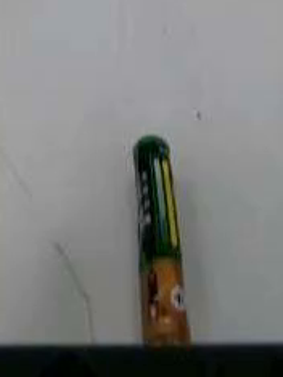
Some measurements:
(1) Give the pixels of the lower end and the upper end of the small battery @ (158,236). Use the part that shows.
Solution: (168,346) and (149,136)
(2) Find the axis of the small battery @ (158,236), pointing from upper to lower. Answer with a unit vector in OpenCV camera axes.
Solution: (0.07, 0.80, -0.59)
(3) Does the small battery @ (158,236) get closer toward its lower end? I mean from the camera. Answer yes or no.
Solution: yes
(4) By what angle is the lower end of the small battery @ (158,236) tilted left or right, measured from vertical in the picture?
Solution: right by 5 degrees
